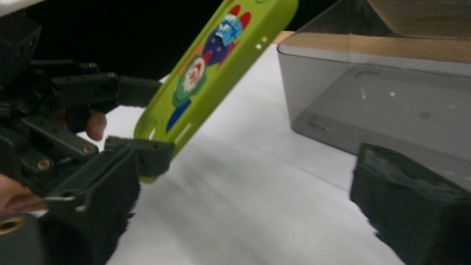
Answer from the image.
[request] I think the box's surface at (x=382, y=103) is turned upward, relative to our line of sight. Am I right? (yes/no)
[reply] No.
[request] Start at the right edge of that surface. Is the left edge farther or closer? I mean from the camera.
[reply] Farther.
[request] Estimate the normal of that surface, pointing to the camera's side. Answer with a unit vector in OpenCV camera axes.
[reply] (-0.68, 0.58, -0.44)
